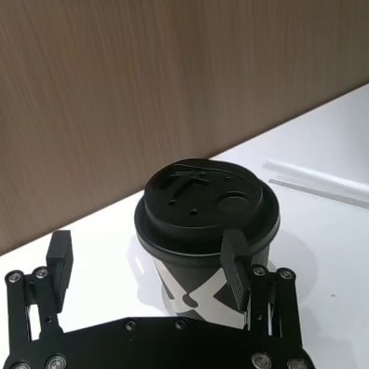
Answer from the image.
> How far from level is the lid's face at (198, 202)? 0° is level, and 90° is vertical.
2 degrees
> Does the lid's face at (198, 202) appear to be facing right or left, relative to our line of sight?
Left
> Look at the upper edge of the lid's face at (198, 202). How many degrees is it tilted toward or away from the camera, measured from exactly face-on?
Away from the camera by 50 degrees
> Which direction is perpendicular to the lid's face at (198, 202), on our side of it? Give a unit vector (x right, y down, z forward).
[-0.13, -0.79, -0.60]
